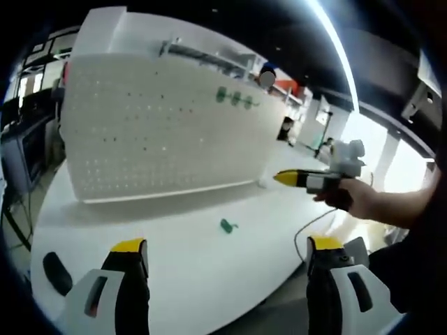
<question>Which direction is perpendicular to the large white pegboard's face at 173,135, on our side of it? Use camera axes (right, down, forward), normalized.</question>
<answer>(0.54, 0.49, -0.68)</answer>
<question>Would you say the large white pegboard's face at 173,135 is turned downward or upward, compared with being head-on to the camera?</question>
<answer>down</answer>
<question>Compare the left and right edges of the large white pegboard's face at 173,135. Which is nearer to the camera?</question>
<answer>left</answer>
